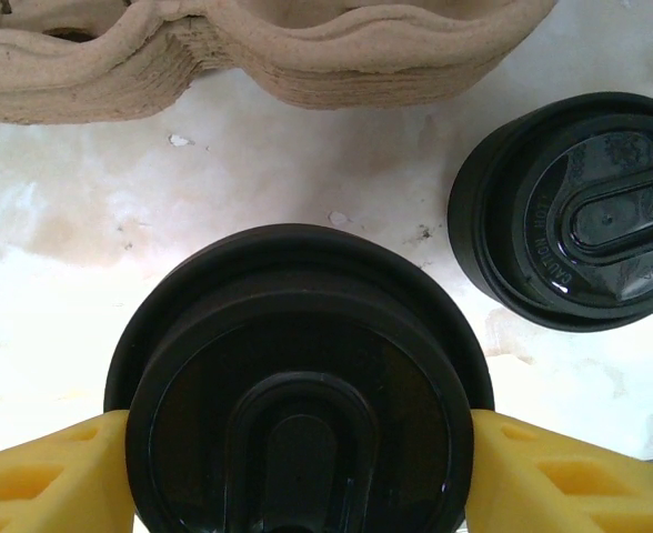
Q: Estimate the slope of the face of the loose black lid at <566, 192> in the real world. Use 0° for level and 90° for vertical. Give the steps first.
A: Normal (right, down, forward): (0.05, 0.14, -0.99)
Up: (-0.01, 0.11, -0.99)
Result: 4°
